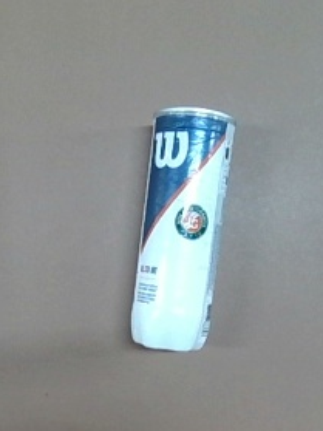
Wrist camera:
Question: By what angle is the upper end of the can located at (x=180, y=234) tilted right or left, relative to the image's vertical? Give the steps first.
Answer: Ends: upper (x=189, y=107); lower (x=172, y=350)
Result: right by 4 deg

